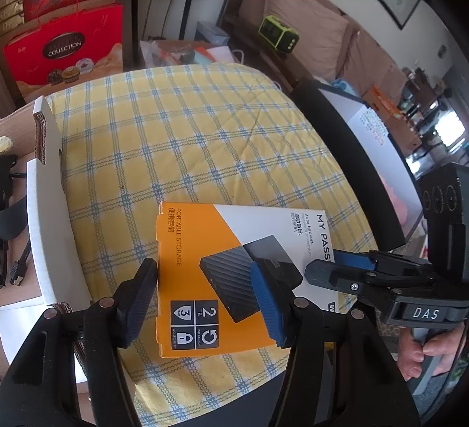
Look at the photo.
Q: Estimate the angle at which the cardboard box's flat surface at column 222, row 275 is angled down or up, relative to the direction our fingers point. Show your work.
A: Normal (right, down, forward): x=0.33, y=-0.35, z=-0.88
Fingers: x=-0.16, y=-0.27, z=0.95
Result: 37 degrees up
